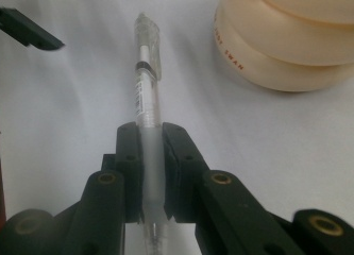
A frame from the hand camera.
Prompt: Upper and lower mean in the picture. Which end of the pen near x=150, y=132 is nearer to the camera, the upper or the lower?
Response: lower

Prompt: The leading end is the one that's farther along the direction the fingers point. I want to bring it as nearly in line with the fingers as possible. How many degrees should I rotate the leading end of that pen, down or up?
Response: turn it 56° down

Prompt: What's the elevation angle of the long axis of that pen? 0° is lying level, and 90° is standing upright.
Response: 2°

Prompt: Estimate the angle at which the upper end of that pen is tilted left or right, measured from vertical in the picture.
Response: 3° left

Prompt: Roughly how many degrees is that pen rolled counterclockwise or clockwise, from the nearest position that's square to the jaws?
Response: 2° counterclockwise

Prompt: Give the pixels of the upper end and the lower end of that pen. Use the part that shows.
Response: x=143, y=13 and x=157, y=254

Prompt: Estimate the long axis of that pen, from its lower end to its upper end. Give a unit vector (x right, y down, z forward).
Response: [-0.08, -0.96, 0.26]

